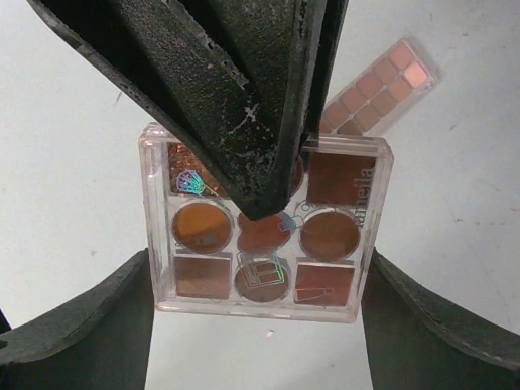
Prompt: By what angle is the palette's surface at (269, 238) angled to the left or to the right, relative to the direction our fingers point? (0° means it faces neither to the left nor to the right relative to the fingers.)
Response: 3° left

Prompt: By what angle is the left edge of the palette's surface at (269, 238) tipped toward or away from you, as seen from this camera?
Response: 2° away

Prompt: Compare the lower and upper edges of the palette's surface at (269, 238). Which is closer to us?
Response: Upper

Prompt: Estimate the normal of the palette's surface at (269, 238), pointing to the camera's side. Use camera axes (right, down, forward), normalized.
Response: x=-0.05, y=0.43, z=-0.90

